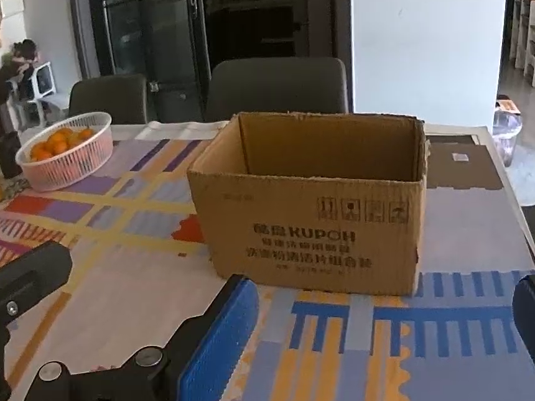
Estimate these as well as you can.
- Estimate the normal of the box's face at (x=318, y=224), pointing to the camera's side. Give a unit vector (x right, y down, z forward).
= (-0.32, 0.59, -0.74)
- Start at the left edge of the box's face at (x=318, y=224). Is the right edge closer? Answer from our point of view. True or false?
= true
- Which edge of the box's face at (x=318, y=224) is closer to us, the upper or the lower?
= the upper edge
